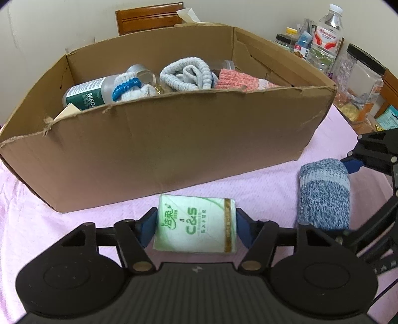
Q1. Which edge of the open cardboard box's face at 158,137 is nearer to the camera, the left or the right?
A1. Left

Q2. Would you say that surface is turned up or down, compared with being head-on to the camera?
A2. Down

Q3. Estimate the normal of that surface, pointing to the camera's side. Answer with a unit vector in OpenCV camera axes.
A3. (0.27, 0.78, -0.56)

